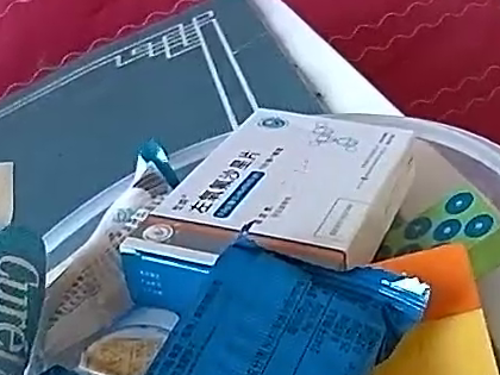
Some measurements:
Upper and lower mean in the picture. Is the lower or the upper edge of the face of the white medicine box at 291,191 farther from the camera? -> upper
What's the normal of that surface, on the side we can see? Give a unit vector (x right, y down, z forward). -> x=-0.07, y=-0.88, z=-0.48
